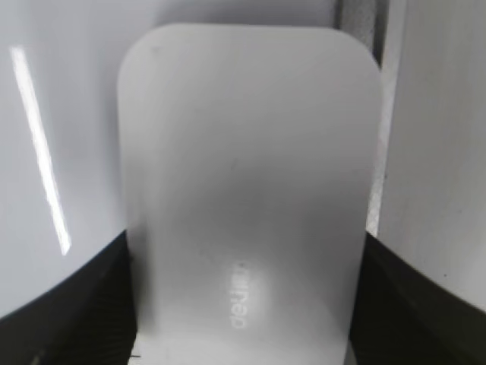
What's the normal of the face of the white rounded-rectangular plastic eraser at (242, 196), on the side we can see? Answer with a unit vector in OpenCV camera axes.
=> [-0.03, 0.33, -0.94]
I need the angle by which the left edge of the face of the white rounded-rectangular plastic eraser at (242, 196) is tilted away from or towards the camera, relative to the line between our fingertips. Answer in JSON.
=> {"direction": "away", "degrees": 3}
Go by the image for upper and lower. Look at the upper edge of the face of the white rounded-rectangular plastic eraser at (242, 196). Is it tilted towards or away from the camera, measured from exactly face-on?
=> towards
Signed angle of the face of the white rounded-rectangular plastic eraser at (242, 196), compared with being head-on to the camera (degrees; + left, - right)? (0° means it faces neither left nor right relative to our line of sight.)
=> 2
